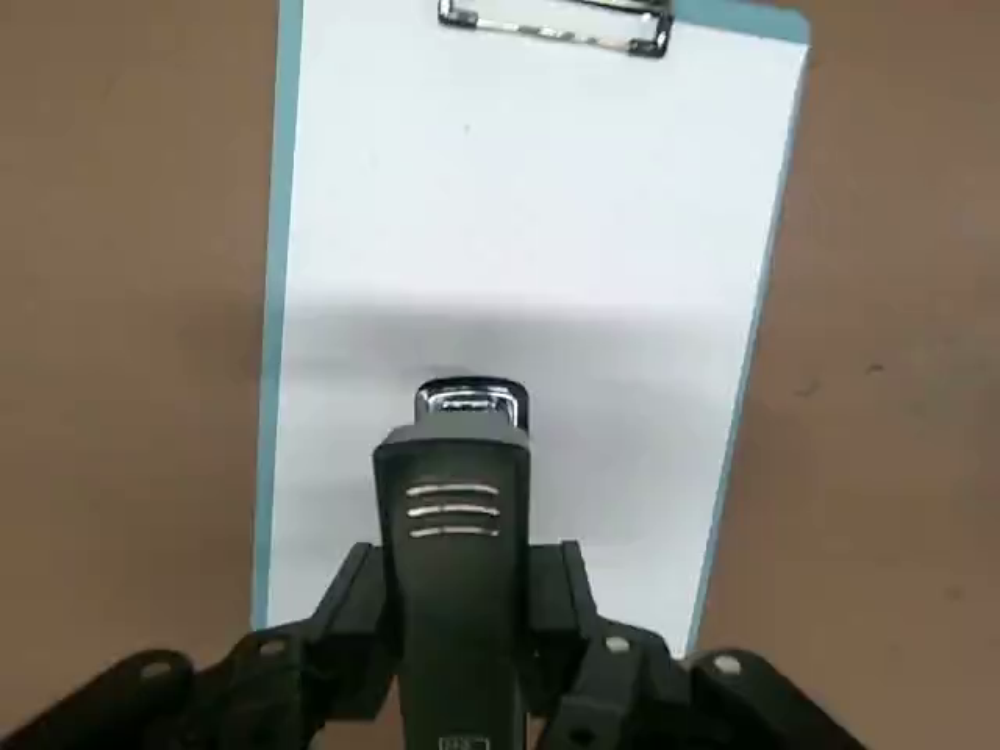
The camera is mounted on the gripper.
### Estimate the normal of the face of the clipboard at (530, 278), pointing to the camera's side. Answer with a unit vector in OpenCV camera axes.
[0.07, 0.19, -0.98]

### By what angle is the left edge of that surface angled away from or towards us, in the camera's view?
7° towards us

